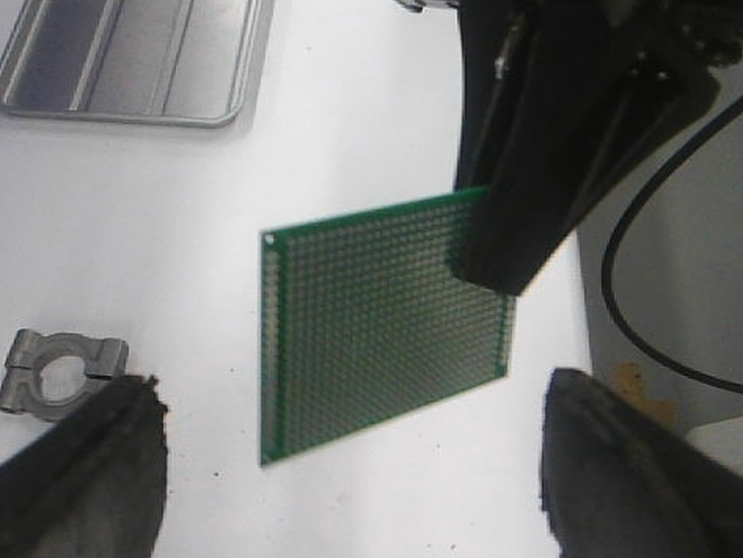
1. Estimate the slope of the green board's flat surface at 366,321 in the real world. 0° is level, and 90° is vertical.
57°.
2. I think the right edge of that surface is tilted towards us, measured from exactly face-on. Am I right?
No.
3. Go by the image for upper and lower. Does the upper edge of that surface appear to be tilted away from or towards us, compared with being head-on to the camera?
Towards.
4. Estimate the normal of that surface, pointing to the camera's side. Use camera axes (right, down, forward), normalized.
(0.58, 0.28, -0.76)
